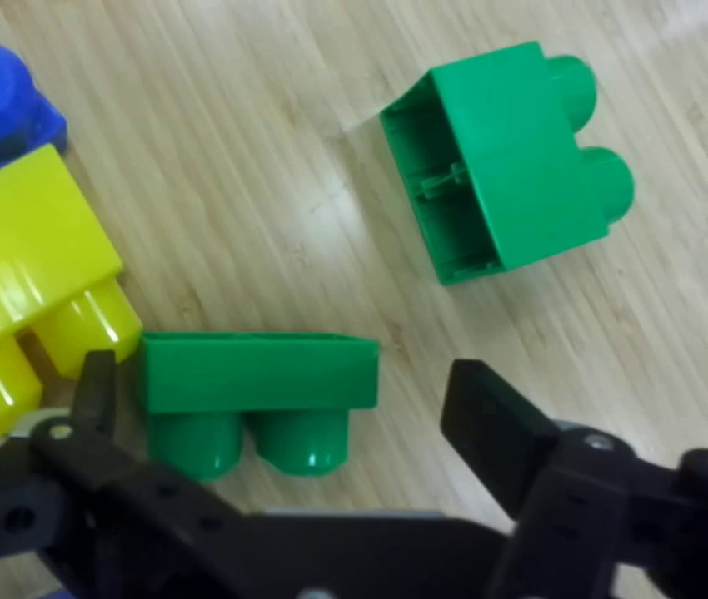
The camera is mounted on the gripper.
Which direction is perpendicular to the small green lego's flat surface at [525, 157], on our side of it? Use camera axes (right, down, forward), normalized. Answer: [0.42, -0.08, -0.90]
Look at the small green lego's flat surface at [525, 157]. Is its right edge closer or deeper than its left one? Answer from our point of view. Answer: deeper
